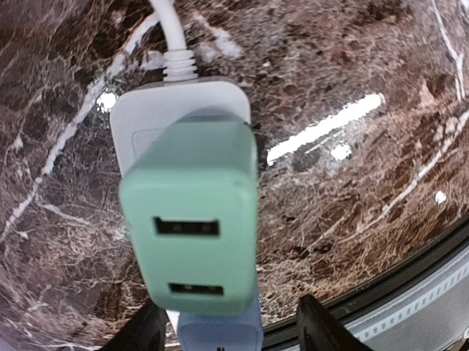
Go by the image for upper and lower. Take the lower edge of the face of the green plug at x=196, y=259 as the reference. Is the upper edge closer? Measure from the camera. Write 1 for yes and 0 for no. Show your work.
Normal (right, down, forward): x=-0.04, y=0.41, z=-0.91
Result: 1

